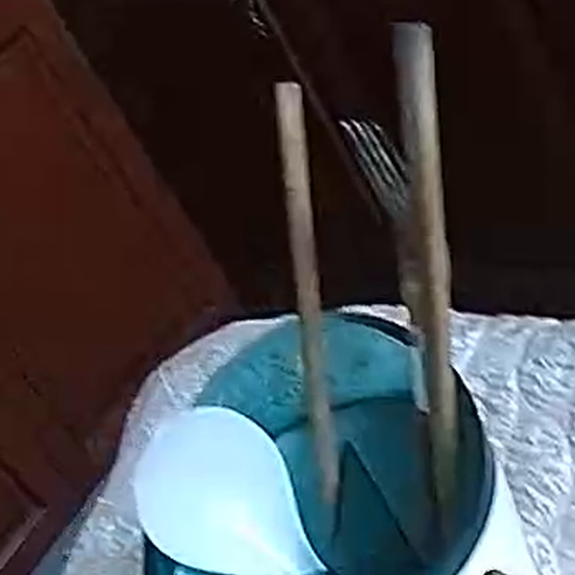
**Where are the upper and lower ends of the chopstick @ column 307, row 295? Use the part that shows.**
column 288, row 82 and column 331, row 509

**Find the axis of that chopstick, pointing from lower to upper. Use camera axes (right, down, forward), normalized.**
[-0.10, -0.99, -0.10]

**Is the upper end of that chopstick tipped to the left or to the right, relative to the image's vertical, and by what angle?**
left by 6 degrees

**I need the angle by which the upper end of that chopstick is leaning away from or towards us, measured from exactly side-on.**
towards by 6 degrees

